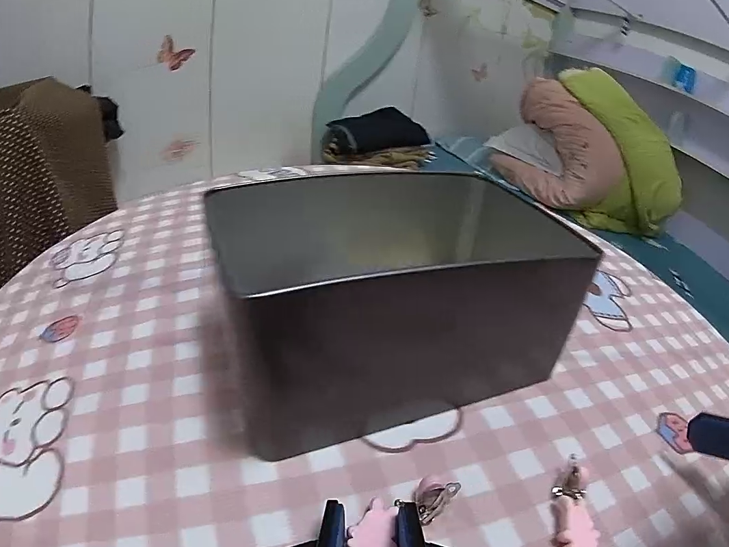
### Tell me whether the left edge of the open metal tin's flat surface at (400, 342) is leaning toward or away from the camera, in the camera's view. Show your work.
Normal (right, down, forward): x=0.39, y=0.48, z=-0.79
Result: toward the camera

